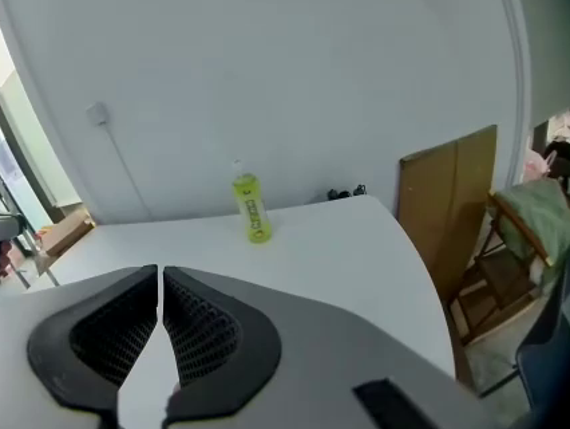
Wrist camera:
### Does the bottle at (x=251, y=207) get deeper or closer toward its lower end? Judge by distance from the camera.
deeper

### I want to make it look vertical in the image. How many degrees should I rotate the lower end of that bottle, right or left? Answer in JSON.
{"turn": "left", "degrees": 16}

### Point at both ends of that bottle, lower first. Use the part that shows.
(x=261, y=243) and (x=241, y=173)

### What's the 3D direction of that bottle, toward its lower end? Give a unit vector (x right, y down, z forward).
(0.16, 0.81, 0.57)

